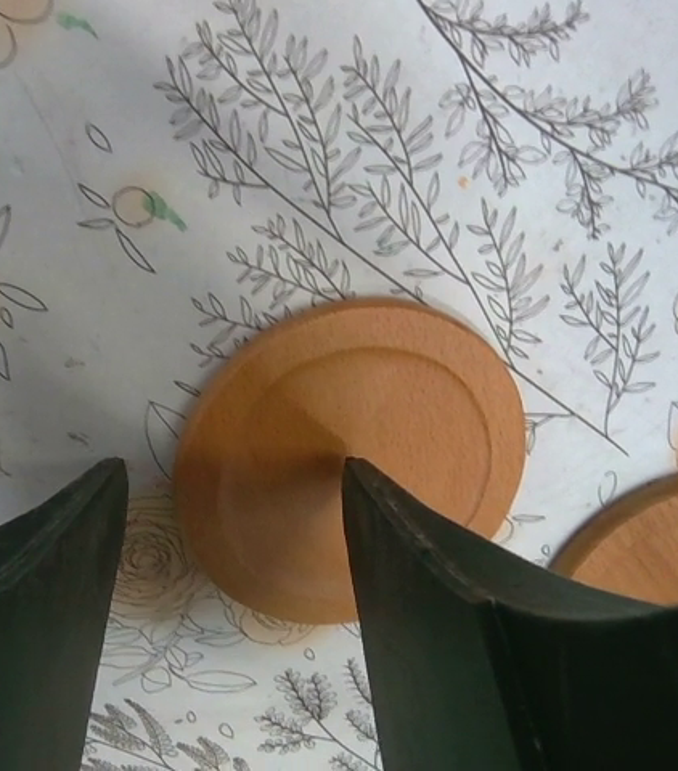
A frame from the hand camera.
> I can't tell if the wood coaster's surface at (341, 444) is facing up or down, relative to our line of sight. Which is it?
down
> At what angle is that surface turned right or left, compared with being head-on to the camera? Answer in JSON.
{"direction": "right", "degrees": 18}
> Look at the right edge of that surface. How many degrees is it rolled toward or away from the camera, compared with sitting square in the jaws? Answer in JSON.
{"direction": "away", "degrees": 9}
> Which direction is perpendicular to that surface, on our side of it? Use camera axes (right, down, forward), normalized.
[0.28, 0.37, -0.89]
